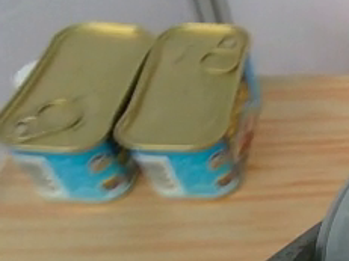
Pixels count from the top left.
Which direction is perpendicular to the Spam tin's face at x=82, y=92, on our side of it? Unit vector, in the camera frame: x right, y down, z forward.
(-0.21, -0.67, -0.71)
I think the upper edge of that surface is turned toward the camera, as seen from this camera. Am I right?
nope
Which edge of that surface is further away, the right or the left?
left
